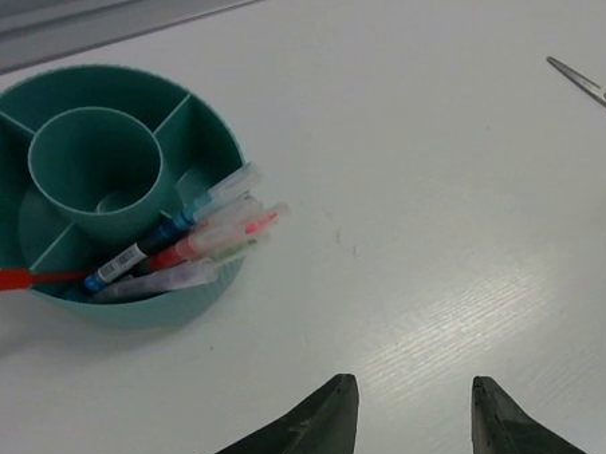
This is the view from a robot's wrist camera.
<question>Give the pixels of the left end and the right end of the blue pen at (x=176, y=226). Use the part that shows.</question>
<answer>(x=86, y=288) and (x=259, y=169)</answer>
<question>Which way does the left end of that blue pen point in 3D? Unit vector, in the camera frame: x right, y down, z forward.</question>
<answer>x=-0.81, y=0.55, z=0.21</answer>
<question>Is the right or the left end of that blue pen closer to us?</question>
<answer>right</answer>
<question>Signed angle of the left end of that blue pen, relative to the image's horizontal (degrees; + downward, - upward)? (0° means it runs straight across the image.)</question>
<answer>35</answer>
